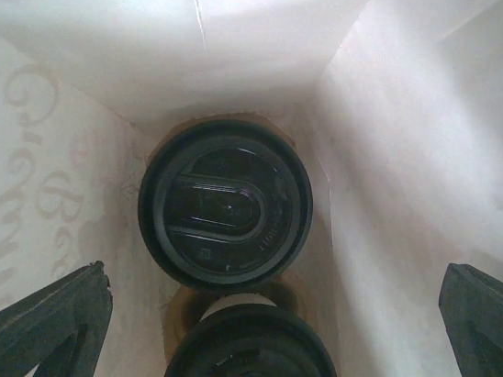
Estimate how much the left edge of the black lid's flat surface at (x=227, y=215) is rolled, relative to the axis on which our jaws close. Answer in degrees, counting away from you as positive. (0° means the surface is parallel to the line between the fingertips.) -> -5
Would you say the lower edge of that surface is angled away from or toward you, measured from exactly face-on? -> away
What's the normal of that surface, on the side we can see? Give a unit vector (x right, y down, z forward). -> [0.03, 0.14, -0.99]
